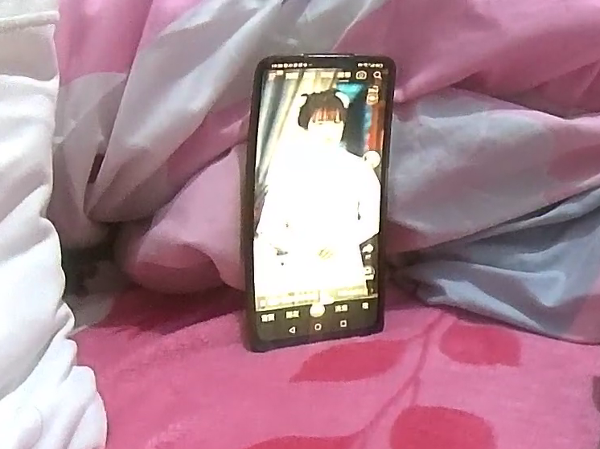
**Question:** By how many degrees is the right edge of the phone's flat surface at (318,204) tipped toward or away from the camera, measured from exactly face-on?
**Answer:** 8° away from the camera

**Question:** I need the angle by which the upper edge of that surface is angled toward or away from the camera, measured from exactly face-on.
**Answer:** 4° away from the camera

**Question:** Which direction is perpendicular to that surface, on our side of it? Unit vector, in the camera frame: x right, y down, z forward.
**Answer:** (0.11, -0.04, -0.99)

